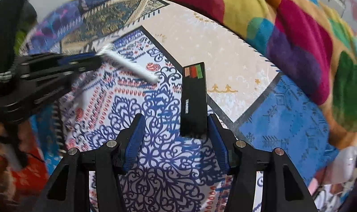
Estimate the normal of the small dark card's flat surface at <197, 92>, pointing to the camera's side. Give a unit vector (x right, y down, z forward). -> (-0.26, -0.38, -0.89)
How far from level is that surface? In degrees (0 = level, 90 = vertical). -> 11°
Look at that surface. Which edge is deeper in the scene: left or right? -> the left edge
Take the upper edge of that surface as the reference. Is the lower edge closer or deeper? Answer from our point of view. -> closer
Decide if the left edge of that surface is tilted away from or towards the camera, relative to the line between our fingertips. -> away from the camera
